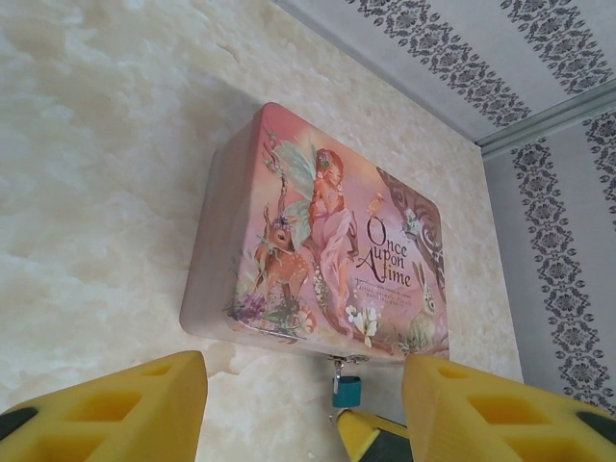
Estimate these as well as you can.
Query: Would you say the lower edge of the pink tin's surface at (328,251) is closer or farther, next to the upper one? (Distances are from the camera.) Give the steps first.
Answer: Normal (right, down, forward): x=0.65, y=-0.26, z=-0.71
Result: closer
